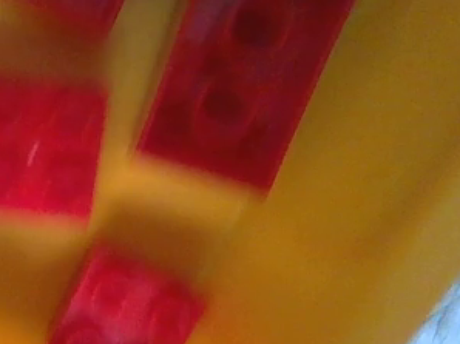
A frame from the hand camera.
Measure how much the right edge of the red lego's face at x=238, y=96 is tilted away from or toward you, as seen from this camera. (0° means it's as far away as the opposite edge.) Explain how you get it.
Normal (right, down, forward): [0.22, 0.07, -0.97]
Result: 13° away from me.
